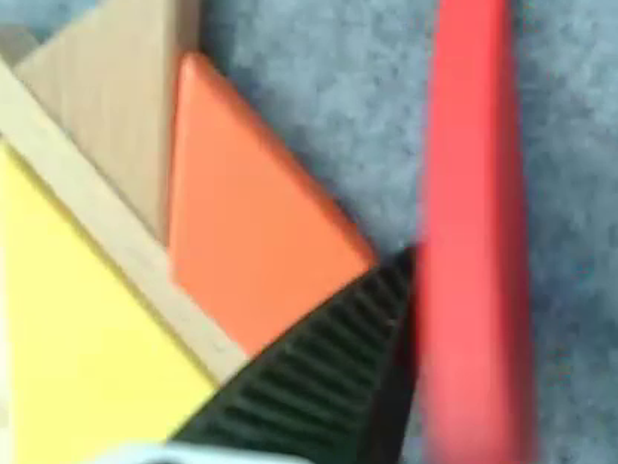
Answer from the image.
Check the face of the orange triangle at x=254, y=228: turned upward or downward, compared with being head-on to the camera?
down
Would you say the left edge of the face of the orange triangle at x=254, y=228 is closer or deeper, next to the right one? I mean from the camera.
deeper
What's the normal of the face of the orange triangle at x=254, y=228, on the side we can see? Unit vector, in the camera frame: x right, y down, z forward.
[-0.29, 0.47, -0.83]
